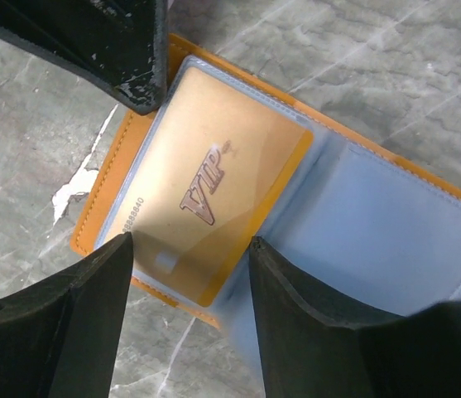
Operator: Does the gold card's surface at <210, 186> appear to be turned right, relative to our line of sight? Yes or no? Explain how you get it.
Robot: Normal (right, down, forward): (-0.10, 0.21, -0.97)
Result: no
